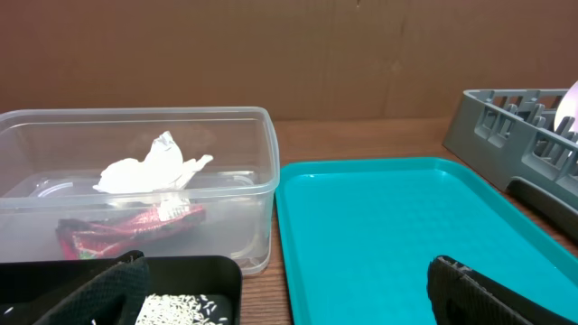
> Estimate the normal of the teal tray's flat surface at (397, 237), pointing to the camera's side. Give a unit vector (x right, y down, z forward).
(0.04, -0.85, -0.52)
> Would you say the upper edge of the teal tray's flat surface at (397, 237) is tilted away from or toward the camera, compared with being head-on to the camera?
Away.
